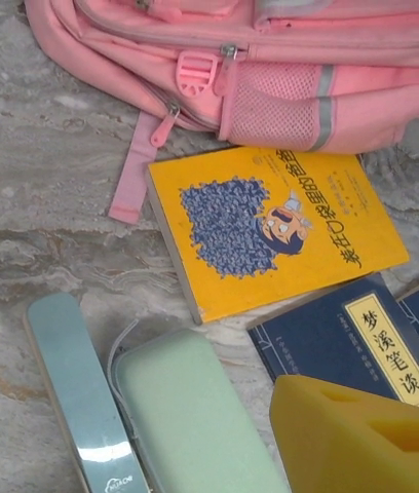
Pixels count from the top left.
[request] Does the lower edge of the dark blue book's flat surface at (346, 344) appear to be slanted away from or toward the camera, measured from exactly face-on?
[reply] toward
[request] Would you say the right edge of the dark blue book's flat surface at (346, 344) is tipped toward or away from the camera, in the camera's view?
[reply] away
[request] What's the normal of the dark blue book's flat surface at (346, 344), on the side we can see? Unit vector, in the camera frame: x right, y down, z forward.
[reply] x=0.34, y=-0.32, z=-0.88
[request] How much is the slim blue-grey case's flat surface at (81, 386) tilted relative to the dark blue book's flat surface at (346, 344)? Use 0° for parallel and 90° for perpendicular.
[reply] 6 deg
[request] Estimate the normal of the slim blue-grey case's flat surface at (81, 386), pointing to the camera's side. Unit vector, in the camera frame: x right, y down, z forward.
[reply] x=0.34, y=-0.22, z=-0.91
